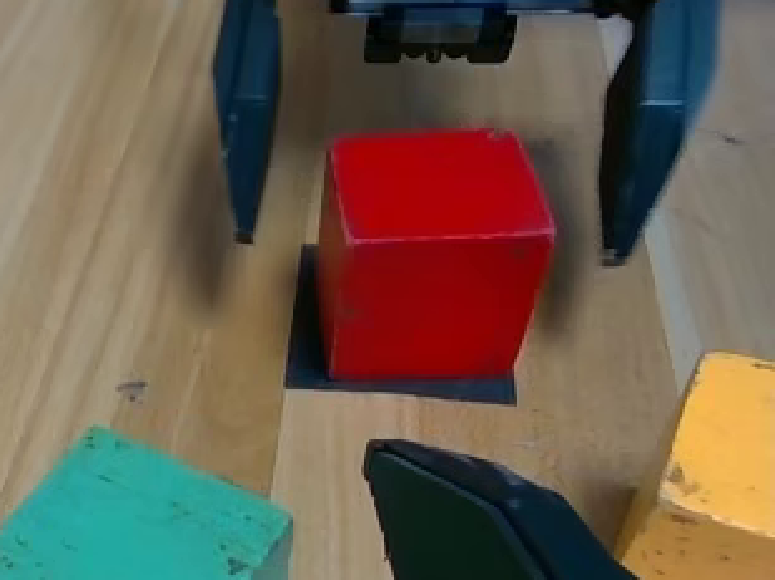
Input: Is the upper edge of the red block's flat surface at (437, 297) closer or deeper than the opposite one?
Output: closer
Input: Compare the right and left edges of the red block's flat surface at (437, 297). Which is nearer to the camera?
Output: left
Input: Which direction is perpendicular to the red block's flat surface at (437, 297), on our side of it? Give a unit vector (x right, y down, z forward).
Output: (0.14, 0.66, -0.74)
